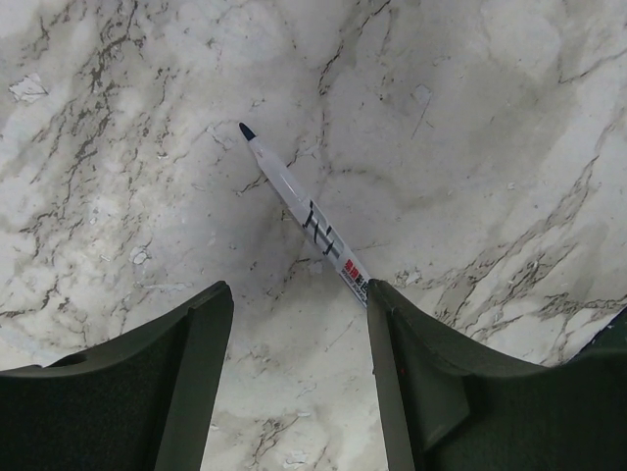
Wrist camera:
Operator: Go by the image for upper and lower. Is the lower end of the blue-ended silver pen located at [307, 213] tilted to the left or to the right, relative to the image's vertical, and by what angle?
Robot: Right by 37 deg
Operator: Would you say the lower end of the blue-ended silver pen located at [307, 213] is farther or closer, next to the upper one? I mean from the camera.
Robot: Farther
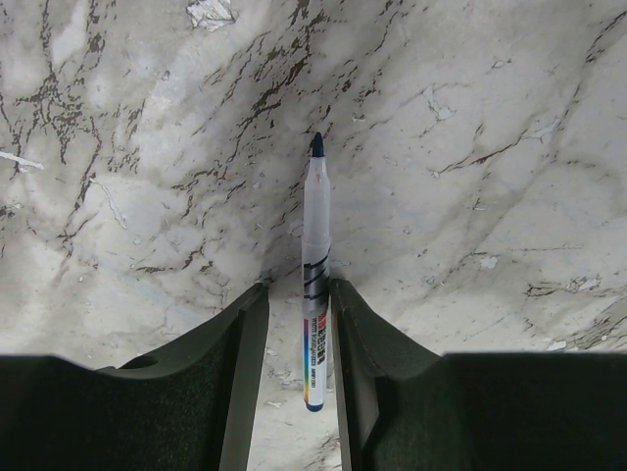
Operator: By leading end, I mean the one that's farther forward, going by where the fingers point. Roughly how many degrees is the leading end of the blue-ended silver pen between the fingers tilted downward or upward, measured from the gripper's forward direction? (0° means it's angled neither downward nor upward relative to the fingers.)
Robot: Up by 72 deg
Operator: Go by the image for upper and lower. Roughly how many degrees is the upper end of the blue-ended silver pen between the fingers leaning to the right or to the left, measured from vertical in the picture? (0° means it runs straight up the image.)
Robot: 0 deg
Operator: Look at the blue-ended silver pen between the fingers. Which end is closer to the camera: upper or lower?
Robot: Upper
